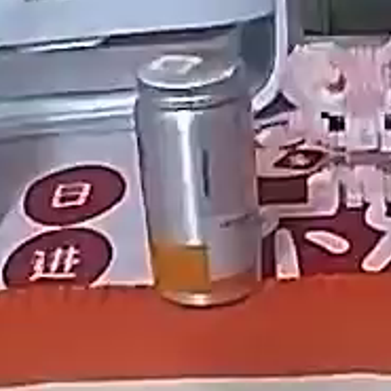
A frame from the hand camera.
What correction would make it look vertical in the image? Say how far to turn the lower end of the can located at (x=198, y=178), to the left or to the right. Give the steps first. Ends: lower (x=211, y=305); upper (x=186, y=51)
Result: turn it to the left by 6 deg
